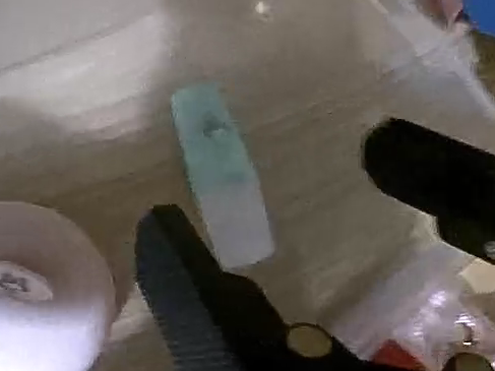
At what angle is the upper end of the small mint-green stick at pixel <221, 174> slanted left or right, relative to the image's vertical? left by 19 degrees
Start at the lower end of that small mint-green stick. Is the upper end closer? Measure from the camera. no
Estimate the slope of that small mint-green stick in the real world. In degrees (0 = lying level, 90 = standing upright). 2 degrees
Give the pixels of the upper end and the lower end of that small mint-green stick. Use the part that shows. <189, 84> and <251, 266>
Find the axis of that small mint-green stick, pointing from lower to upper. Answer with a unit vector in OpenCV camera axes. [-0.34, -0.90, 0.25]
